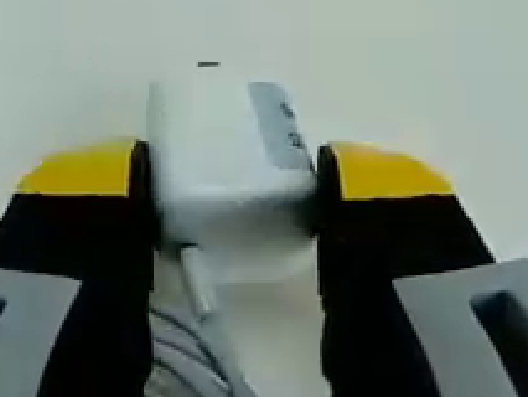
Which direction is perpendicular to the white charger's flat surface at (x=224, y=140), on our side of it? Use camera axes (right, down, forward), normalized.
(0.05, -0.67, -0.74)
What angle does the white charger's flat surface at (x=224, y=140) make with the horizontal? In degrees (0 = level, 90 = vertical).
2°
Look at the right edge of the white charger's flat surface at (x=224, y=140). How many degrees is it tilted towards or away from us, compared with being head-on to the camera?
1° away from us
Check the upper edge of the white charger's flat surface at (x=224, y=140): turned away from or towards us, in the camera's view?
away from us
